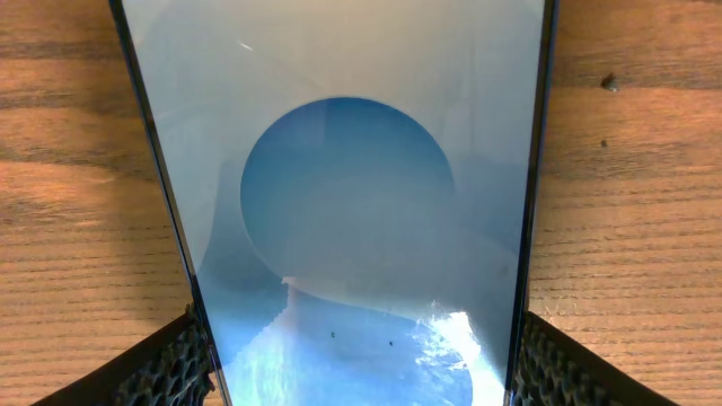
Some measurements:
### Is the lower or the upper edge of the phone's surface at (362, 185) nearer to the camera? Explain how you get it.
Normal (right, down, forward): [-0.02, 0.34, -0.94]
Result: the upper edge

